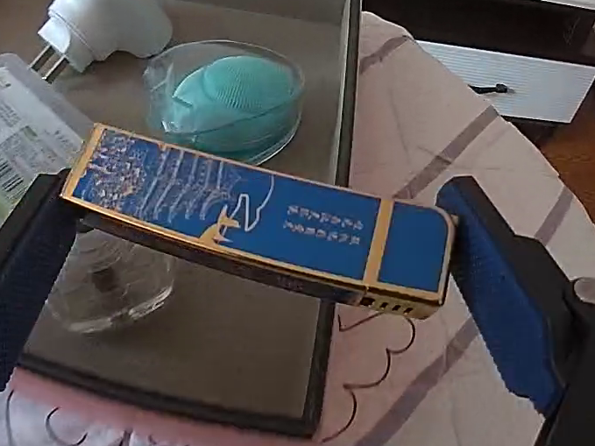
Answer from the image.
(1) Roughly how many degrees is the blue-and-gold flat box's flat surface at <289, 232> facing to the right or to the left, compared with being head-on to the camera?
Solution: 1° left
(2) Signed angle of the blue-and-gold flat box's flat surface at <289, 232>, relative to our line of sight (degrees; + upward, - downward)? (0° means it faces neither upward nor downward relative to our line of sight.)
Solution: 27
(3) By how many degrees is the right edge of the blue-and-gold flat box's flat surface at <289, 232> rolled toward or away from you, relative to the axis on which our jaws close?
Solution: 4° toward
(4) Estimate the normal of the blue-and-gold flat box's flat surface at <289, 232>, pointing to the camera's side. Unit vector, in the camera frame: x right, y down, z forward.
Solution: [0.00, -0.46, -0.89]
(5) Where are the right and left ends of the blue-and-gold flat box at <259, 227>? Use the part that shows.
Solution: <452, 273> and <69, 166>
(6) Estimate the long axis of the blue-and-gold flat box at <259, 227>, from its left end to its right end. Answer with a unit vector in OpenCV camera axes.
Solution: [0.96, 0.26, -0.12]
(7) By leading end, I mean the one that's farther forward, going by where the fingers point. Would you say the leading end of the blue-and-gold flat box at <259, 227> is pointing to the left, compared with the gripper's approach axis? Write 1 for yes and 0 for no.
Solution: 1
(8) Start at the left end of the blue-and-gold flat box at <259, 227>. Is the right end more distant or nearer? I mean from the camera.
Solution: nearer
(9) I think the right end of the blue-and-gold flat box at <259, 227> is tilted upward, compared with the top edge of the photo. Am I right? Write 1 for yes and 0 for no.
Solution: 0
